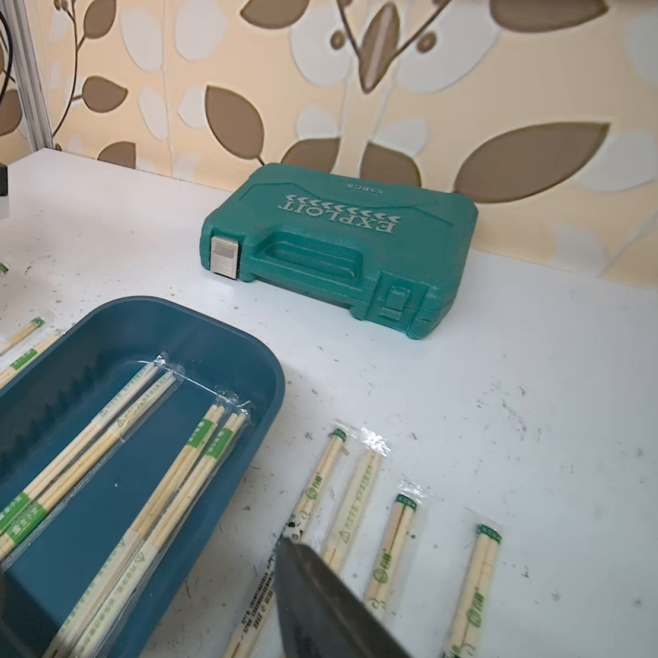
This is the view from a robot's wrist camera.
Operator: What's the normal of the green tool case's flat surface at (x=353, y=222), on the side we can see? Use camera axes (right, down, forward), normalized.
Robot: (0.22, -0.73, -0.64)
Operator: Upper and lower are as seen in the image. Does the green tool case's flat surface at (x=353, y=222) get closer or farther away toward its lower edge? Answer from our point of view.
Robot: closer
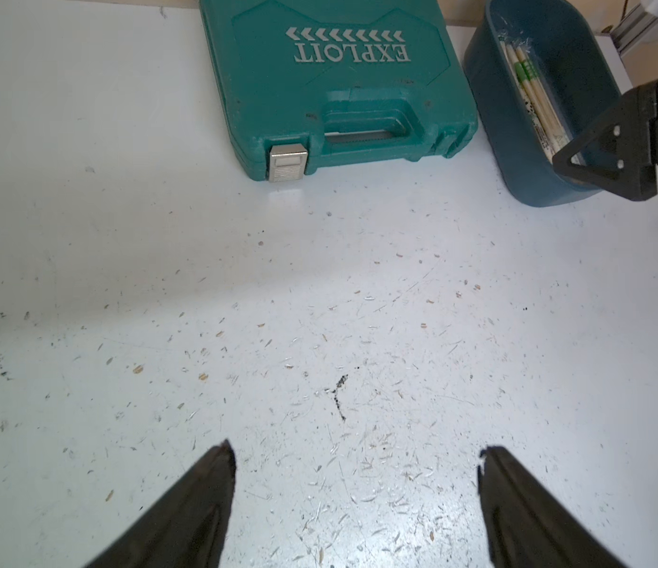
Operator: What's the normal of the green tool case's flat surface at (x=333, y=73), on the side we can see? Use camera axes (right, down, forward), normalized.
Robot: (0.20, -0.23, -0.95)
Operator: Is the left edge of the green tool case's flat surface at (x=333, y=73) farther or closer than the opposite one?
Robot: closer
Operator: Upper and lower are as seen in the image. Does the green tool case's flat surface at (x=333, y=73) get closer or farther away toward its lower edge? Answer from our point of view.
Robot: closer
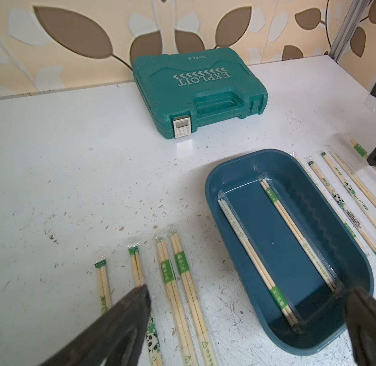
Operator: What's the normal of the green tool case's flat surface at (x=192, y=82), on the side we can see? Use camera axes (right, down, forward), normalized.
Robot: (-0.07, -0.53, -0.84)
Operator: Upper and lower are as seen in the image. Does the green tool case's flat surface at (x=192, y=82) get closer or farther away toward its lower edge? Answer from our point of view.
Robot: closer
